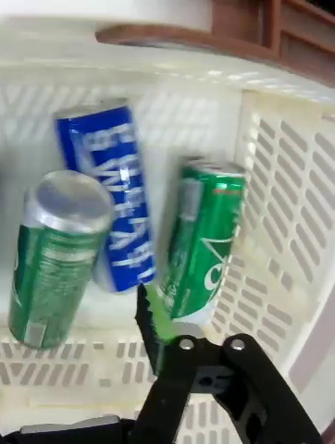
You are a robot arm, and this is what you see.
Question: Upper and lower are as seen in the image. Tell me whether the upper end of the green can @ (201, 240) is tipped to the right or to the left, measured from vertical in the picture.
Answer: Right.

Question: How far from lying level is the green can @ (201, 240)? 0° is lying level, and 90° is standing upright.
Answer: 3°.

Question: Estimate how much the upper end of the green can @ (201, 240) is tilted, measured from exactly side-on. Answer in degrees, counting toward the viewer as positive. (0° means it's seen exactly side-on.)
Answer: 22

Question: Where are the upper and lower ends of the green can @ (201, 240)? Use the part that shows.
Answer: (214, 159) and (182, 320)

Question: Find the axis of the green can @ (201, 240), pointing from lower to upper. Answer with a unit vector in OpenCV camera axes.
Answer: [0.14, -0.94, -0.32]

